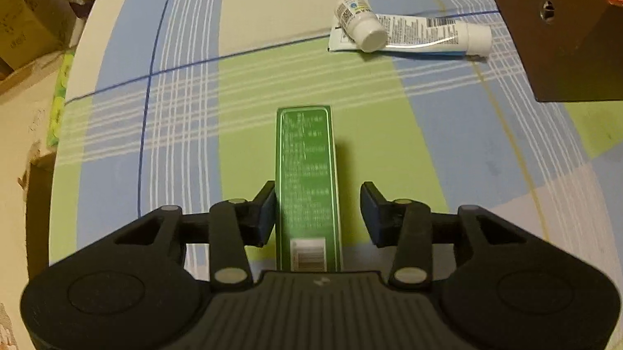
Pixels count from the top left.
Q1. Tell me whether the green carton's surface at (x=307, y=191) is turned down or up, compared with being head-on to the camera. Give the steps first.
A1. Normal (right, down, forward): (-0.06, -0.28, -0.96)
Result: Up.

